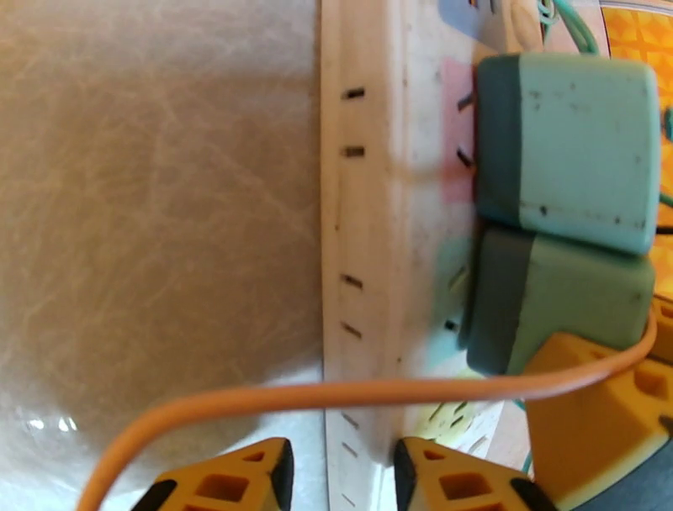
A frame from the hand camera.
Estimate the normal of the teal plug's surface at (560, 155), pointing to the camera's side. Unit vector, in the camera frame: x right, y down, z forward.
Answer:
x=-0.78, y=0.17, z=-0.60
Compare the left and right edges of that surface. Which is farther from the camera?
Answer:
The left edge
